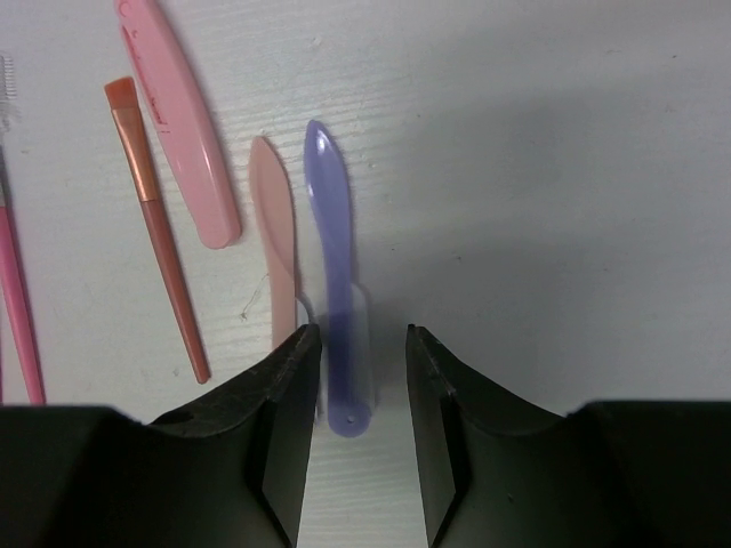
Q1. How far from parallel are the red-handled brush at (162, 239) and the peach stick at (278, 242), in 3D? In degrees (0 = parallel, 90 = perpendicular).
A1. 7°

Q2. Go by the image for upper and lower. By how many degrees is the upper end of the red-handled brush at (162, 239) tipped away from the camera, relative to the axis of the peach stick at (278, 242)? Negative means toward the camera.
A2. 3

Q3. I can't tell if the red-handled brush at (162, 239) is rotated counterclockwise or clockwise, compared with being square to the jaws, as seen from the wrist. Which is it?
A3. counterclockwise

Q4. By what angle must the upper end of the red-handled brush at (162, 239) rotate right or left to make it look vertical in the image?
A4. turn it 16° right

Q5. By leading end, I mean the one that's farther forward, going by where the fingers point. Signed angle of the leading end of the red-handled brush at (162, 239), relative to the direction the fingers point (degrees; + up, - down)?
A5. 55

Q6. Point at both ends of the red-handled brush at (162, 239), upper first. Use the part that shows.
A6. (116, 78) and (205, 382)

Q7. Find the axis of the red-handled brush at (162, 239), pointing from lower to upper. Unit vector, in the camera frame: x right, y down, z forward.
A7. [-0.18, -0.95, -0.24]

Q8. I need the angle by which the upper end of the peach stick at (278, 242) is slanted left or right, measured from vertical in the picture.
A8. 7° left

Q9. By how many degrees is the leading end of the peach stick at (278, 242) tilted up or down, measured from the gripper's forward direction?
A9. 56° up

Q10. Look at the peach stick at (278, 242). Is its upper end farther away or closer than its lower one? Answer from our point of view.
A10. closer

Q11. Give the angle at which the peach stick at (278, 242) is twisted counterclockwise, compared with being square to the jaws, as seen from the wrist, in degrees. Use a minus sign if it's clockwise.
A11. 4

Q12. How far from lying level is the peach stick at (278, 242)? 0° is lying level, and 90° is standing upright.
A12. 1°

